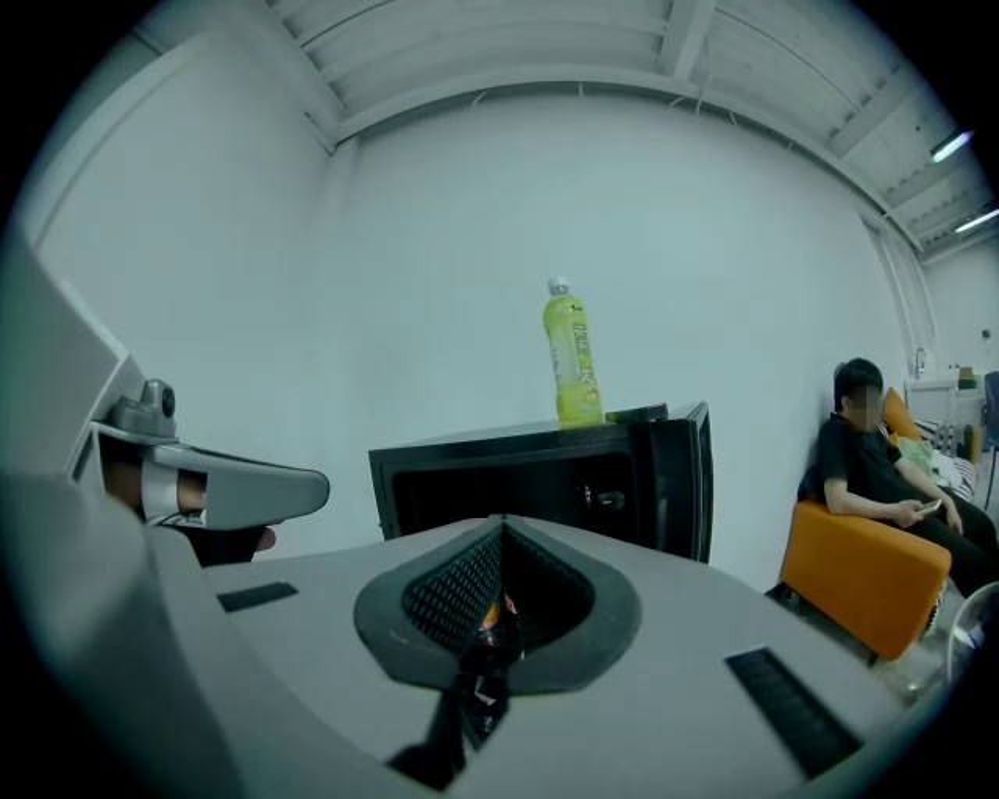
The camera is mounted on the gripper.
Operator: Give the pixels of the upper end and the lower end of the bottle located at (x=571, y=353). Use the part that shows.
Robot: (x=557, y=278) and (x=582, y=426)
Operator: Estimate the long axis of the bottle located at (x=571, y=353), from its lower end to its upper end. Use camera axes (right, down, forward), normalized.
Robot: x=-0.12, y=-0.99, z=0.06
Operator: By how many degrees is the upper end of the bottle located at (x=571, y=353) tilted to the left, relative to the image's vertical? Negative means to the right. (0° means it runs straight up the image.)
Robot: 9
